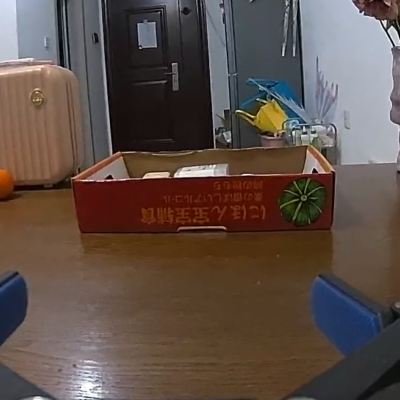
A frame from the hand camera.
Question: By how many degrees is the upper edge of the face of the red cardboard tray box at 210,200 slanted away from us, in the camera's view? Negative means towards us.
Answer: -18

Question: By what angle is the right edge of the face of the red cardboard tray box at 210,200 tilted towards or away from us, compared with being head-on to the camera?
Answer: Towards us by 5 deg.

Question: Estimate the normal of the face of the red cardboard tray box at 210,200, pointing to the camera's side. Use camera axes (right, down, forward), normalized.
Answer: x=-0.10, y=0.30, z=-0.95

